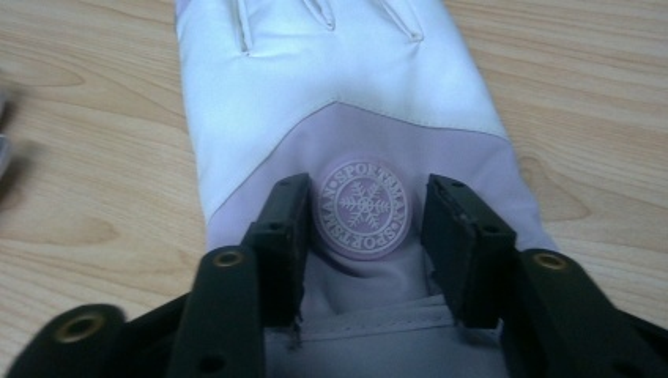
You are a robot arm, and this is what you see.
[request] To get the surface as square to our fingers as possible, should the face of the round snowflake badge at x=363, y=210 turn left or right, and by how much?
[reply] turn it 2 degrees right
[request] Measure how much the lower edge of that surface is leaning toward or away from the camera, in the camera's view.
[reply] 2 degrees toward the camera
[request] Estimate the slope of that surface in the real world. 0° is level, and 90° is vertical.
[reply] 20 degrees
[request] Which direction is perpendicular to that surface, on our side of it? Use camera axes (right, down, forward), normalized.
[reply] x=-0.02, y=-0.10, z=-0.99
